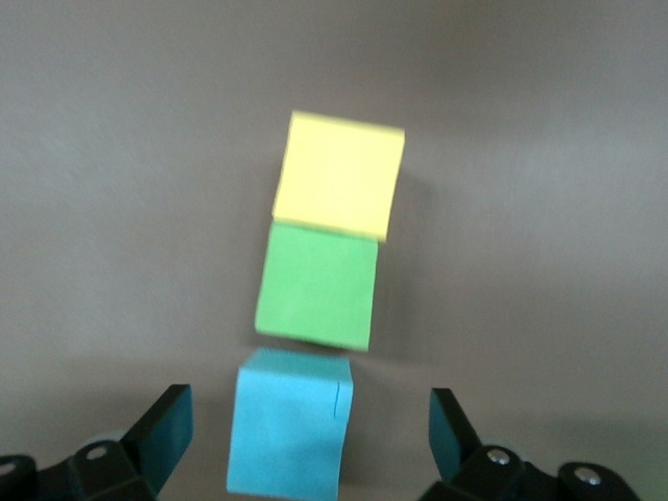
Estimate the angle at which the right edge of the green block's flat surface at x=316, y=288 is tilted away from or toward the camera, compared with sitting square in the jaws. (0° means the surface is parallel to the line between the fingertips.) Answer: 2° away
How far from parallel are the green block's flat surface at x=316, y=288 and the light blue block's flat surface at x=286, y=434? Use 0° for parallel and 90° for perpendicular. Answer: 6°
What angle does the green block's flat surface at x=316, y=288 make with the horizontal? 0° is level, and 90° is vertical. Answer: 4°
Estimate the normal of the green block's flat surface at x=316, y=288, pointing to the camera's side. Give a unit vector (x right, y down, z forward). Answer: (0.02, -0.13, -0.99)
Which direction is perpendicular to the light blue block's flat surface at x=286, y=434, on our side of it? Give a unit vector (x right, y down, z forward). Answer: (-0.03, -0.03, -1.00)
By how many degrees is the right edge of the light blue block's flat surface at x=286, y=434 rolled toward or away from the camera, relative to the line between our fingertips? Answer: 1° toward
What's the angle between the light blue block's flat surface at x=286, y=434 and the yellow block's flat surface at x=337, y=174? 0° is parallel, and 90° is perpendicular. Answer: 4°
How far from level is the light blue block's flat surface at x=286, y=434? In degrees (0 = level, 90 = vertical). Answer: 3°
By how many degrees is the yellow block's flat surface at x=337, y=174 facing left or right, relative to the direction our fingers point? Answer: 0°
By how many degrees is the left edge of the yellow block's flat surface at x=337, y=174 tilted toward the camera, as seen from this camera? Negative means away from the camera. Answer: 0
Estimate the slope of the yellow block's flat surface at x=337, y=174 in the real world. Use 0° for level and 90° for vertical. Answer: 1°
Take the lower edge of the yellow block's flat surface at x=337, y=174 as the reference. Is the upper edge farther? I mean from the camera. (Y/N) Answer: Y
